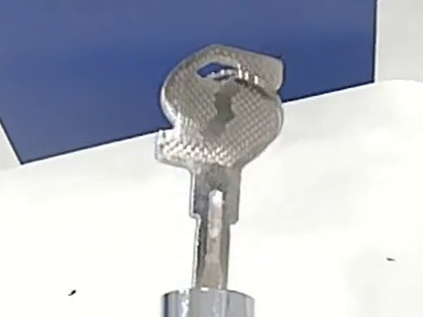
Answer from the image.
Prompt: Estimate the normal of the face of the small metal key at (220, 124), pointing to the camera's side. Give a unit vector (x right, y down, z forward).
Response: x=0.05, y=-0.39, z=-0.92

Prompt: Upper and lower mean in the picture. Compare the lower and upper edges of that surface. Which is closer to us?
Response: The lower edge

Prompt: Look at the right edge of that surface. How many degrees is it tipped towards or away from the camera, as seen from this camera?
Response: 4 deg away from the camera

